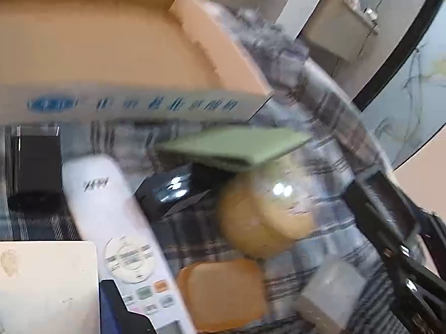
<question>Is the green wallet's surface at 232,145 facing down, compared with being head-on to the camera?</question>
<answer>no</answer>
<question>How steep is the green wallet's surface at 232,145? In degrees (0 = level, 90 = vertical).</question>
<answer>53°</answer>
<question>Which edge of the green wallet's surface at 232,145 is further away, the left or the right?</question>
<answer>the left edge</answer>
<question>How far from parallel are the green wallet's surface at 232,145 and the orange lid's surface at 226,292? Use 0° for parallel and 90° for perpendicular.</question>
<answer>49°</answer>
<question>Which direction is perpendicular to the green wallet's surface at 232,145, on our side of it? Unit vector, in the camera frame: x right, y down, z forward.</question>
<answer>[-0.11, -0.94, -0.31]</answer>
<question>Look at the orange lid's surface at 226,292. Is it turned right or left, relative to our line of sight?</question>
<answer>right</answer>
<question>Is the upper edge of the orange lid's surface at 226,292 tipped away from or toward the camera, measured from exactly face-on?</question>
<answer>away from the camera</answer>
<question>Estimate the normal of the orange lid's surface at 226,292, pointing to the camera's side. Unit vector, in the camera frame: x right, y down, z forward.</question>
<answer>[0.54, -0.55, -0.64]</answer>
